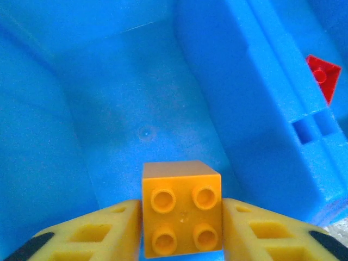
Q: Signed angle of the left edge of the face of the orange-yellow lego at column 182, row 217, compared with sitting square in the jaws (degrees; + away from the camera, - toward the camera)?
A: -6
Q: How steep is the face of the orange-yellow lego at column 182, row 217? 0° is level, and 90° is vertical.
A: 11°
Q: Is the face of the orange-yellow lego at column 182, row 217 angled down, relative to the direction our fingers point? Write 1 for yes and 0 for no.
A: 0
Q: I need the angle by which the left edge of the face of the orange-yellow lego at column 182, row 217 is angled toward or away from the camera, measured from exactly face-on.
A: 7° toward
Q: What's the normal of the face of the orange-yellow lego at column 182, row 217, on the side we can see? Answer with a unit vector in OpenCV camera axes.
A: (0.08, 0.00, -1.00)
